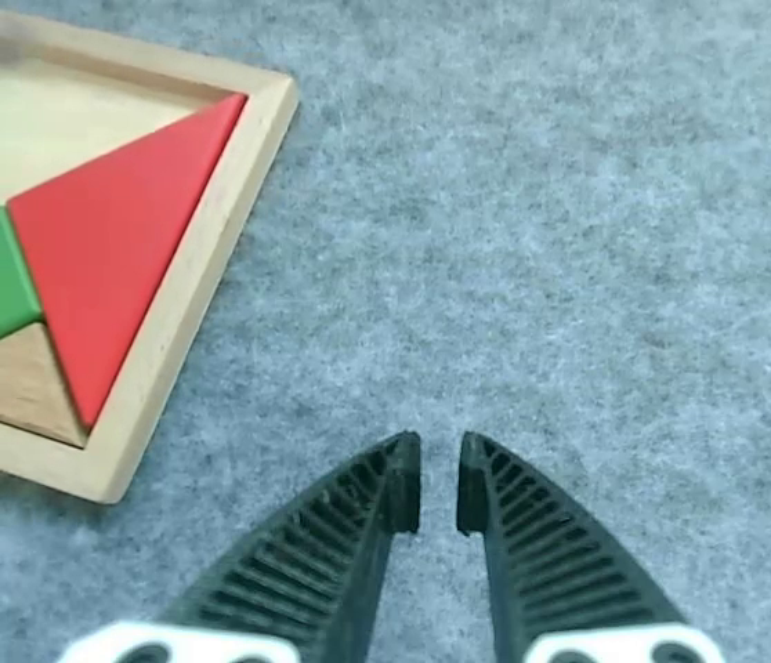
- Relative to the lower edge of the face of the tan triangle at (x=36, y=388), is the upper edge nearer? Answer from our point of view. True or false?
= False.
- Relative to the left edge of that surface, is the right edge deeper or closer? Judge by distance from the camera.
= Closer.
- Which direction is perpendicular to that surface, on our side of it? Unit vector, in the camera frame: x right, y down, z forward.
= (-0.16, -0.25, -0.96)
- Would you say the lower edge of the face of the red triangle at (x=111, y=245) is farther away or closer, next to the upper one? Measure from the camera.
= Closer.
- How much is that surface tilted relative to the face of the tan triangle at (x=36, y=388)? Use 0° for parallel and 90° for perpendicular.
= 3°.
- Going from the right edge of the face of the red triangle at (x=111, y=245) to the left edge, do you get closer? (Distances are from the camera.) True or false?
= False.
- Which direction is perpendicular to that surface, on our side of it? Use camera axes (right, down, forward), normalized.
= (-0.12, -0.29, -0.95)
